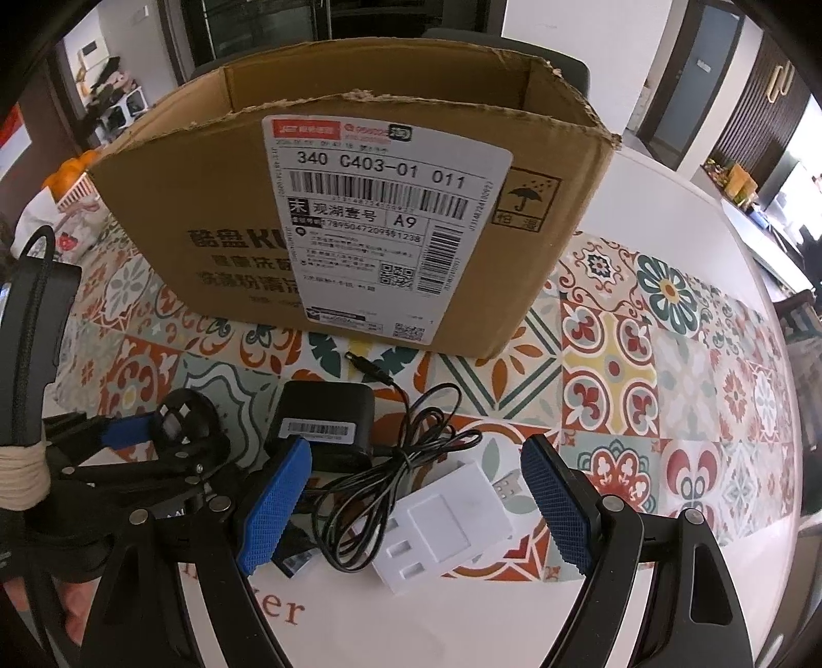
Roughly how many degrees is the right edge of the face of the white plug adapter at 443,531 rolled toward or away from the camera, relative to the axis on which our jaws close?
2 deg away
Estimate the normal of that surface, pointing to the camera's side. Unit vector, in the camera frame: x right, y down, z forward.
(0.03, -0.44, -0.90)
